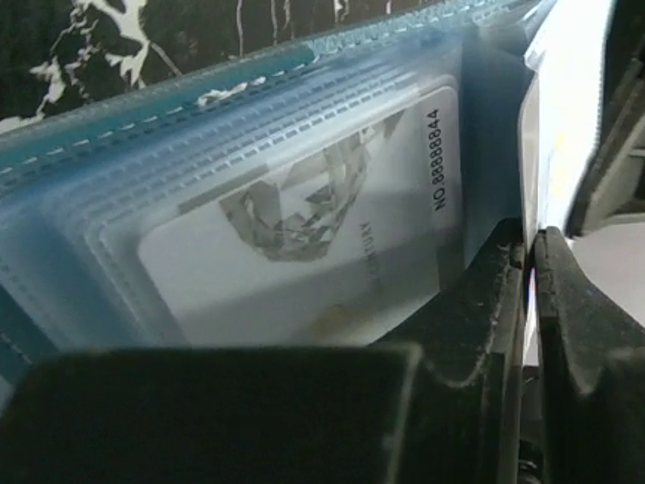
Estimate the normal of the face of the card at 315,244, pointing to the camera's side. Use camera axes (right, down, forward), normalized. [0.50, 0.54, -0.68]
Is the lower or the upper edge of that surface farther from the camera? lower
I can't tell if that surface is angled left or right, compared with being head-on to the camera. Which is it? right
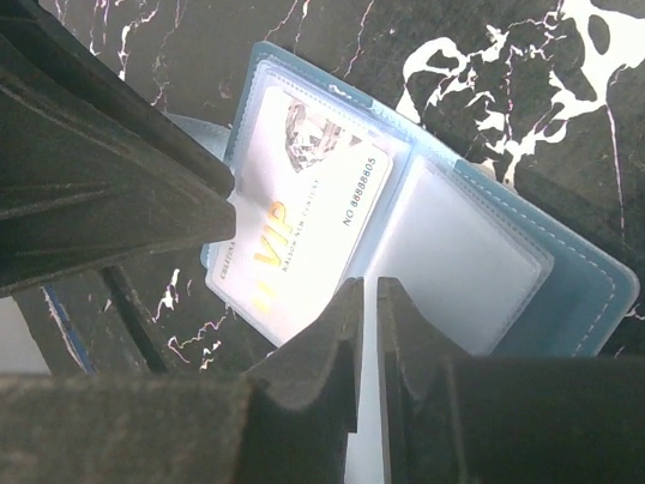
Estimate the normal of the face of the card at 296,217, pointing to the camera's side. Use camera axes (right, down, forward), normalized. [-0.62, 0.20, -0.76]
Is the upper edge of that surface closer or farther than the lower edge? closer
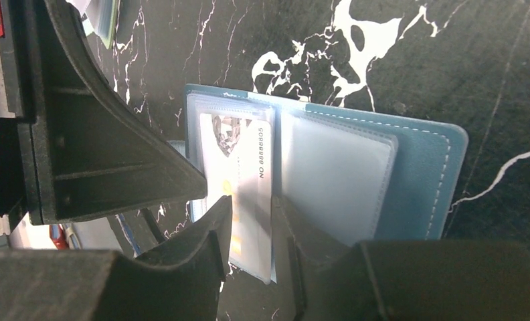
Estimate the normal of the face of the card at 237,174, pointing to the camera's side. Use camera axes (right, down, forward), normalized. [-0.64, 0.20, -0.74]
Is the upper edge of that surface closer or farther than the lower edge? closer
